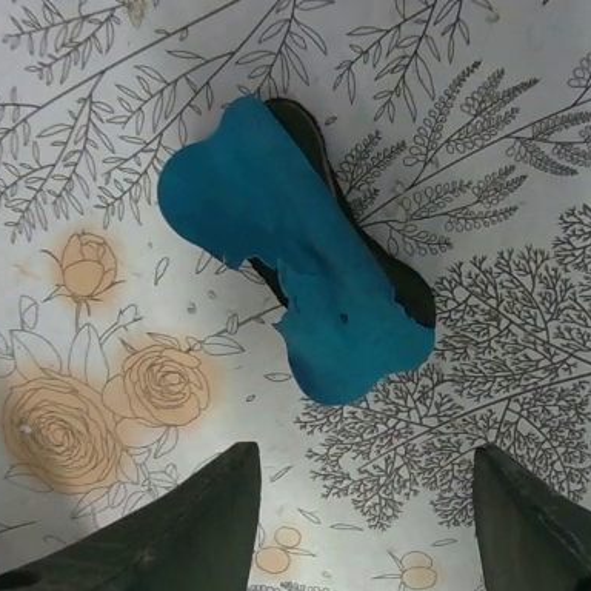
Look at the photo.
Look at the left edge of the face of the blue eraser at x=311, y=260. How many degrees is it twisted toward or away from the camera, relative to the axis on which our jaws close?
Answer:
2 deg away
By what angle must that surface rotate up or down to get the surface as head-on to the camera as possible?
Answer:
Turn it 16 deg up
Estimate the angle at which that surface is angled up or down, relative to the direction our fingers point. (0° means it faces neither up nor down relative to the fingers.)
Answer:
25 deg up
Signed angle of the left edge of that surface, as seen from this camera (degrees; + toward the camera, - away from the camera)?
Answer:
-7
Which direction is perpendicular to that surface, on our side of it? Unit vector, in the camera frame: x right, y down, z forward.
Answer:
(-0.15, 0.32, -0.94)
